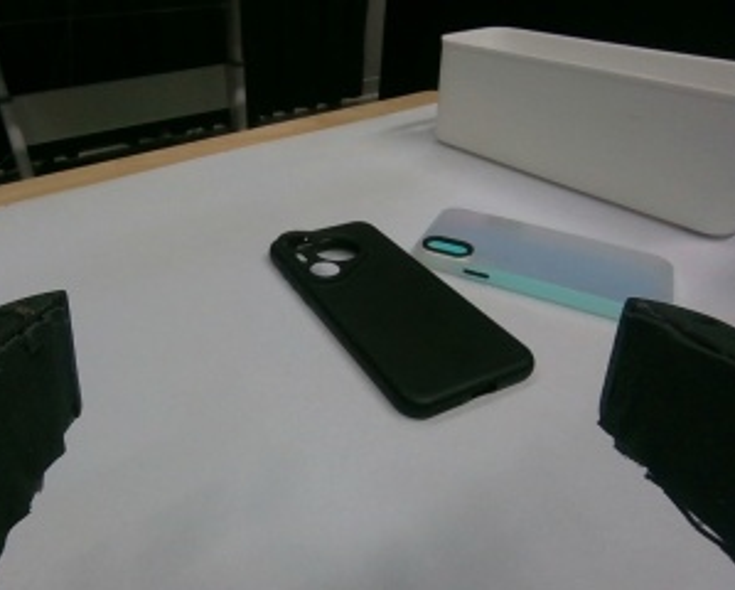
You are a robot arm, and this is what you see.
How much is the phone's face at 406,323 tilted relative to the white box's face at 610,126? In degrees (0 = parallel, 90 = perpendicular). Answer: 88°
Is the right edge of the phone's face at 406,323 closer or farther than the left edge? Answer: farther
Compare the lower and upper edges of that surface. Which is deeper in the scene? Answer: upper
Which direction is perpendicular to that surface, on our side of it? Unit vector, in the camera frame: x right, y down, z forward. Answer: (0.08, -0.81, -0.58)
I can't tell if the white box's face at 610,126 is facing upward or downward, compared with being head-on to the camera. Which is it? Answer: down
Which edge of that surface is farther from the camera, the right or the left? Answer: left
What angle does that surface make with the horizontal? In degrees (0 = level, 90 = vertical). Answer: 87°
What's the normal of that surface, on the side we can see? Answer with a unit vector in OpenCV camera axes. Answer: (-0.72, 0.39, -0.57)
